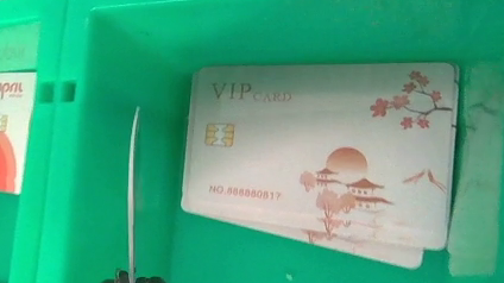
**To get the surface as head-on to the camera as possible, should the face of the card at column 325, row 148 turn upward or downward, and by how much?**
Turn it downward by 5 deg

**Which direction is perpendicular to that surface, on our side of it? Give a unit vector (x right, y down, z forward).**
(-0.25, -0.10, -0.96)

